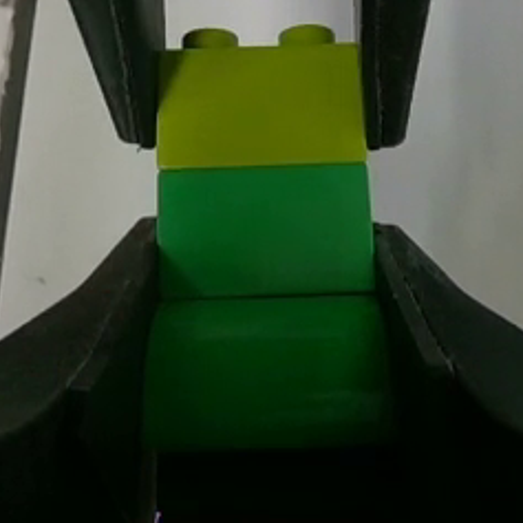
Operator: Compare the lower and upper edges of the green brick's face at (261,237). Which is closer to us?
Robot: lower
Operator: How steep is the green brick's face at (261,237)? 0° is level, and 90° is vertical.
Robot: 22°
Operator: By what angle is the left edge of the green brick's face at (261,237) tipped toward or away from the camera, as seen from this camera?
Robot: 1° away
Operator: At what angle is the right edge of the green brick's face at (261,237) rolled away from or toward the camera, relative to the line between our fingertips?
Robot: 0°
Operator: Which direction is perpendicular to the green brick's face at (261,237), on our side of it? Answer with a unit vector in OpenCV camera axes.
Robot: x=-0.02, y=-0.15, z=-0.99
